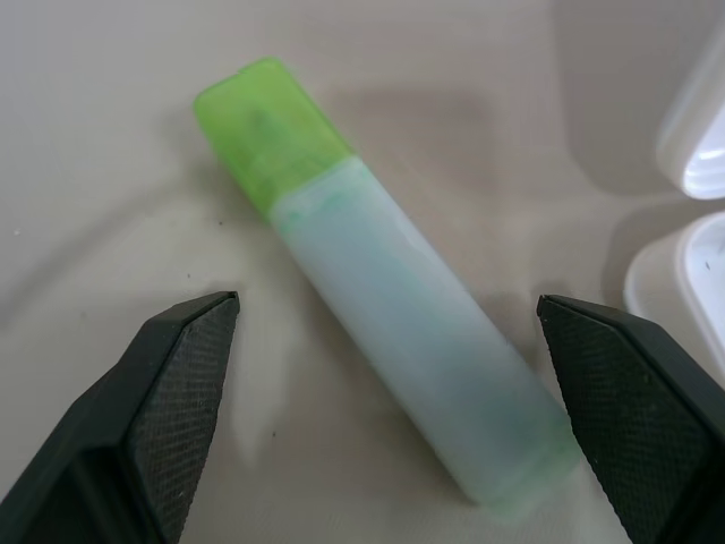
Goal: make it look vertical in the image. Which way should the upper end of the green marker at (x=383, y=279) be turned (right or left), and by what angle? turn it right by 37°
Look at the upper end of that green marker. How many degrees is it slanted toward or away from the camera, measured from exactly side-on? away by 13°
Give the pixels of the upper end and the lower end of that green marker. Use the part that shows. (x=225, y=73) and (x=547, y=494)
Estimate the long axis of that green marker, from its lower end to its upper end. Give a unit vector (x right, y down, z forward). (-0.59, -0.78, 0.21)
